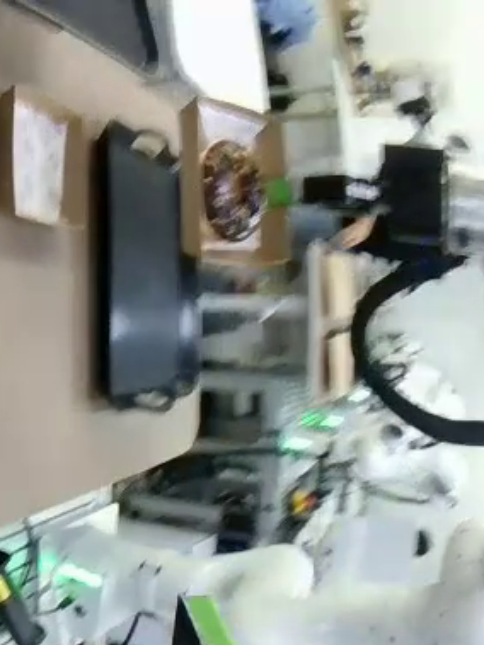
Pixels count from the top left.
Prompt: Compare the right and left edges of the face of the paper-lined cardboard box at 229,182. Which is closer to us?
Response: The left edge

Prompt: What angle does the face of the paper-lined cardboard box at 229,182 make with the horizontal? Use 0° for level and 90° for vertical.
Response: 18 degrees

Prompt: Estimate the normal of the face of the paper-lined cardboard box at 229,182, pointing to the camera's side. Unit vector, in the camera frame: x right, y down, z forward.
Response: (0.81, 0.05, -0.58)

